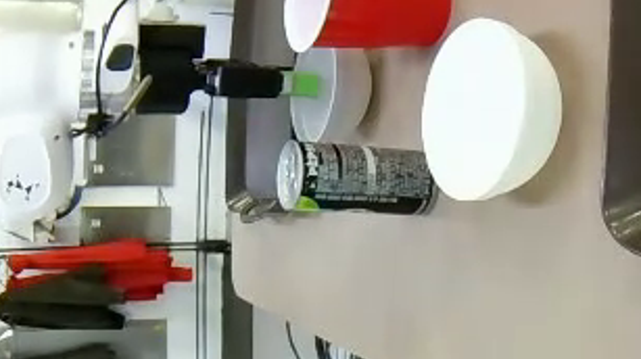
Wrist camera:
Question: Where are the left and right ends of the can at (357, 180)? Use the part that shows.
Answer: (277, 179) and (436, 182)

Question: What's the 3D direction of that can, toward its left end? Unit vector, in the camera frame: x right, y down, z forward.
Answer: x=-0.93, y=-0.02, z=-0.37

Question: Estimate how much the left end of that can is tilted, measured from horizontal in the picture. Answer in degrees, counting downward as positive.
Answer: -1

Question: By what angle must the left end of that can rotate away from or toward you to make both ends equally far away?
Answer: turn it away from me by 25 deg

